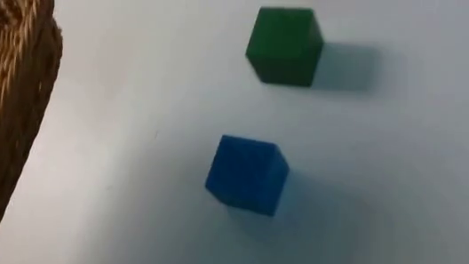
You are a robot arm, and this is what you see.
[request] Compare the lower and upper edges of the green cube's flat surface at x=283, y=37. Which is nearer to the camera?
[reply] Lower.
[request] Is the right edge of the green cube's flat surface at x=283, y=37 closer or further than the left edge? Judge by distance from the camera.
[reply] Closer.
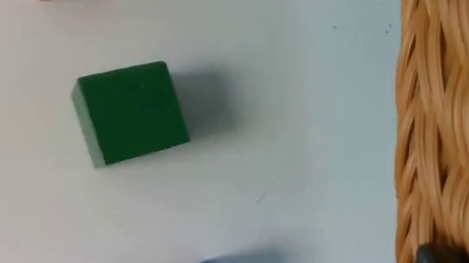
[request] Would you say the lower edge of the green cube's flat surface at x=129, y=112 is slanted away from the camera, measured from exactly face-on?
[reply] No.
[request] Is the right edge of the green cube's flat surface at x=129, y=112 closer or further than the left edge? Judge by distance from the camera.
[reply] Further.
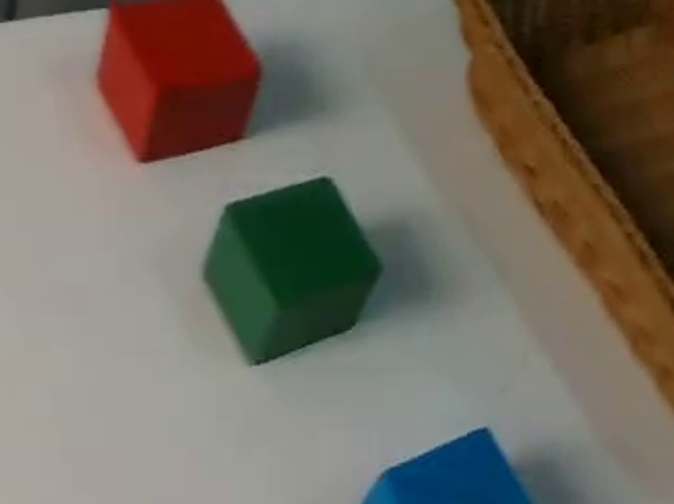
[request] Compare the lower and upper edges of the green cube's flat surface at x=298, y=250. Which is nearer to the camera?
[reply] Lower.
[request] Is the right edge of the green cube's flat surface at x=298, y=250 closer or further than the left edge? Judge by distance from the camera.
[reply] Further.
